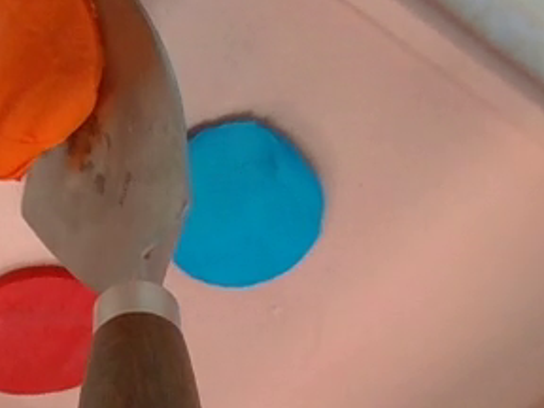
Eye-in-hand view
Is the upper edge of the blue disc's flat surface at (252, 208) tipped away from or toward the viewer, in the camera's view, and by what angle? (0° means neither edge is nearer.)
35 degrees toward
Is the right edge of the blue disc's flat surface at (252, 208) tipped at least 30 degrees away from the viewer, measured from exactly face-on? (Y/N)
N
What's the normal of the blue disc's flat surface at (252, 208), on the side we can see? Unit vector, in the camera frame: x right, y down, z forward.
[0.24, 0.55, -0.80]
